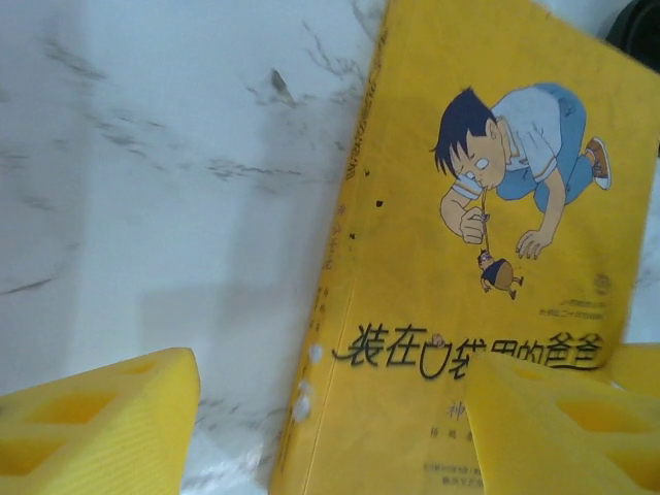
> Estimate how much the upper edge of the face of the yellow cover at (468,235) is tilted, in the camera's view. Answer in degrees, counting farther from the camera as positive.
3
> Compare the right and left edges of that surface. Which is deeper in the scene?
The right edge
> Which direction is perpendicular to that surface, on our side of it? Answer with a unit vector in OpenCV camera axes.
[0.35, -0.02, -0.94]
